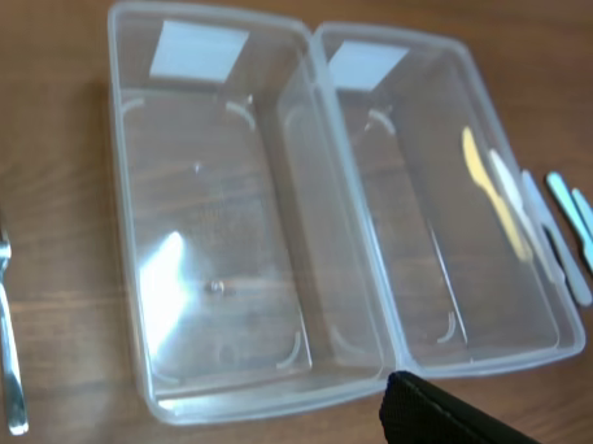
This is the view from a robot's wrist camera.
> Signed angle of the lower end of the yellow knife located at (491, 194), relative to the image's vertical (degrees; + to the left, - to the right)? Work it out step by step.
Ends: lower (528, 260); upper (457, 131)
Result: -29
